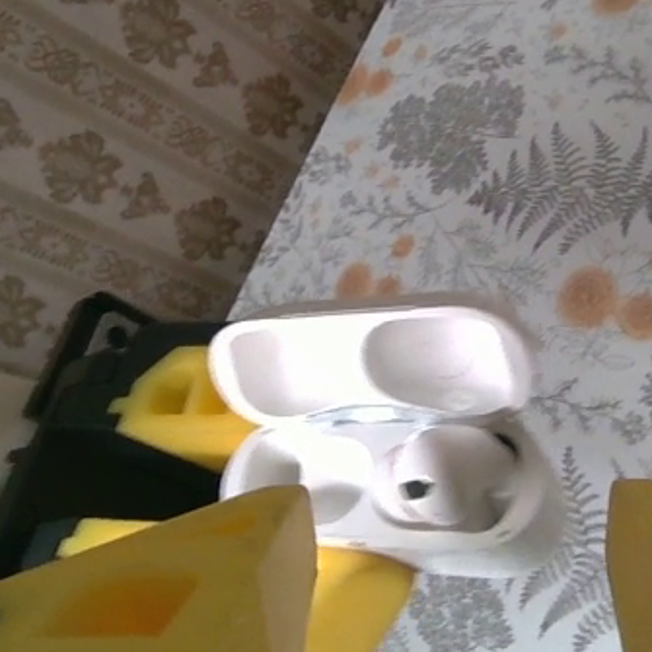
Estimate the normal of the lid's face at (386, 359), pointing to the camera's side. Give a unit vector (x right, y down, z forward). x=-0.45, y=0.44, z=-0.78
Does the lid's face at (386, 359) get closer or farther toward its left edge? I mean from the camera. farther
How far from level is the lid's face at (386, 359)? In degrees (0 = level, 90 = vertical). 48°
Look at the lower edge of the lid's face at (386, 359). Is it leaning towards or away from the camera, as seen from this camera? away from the camera
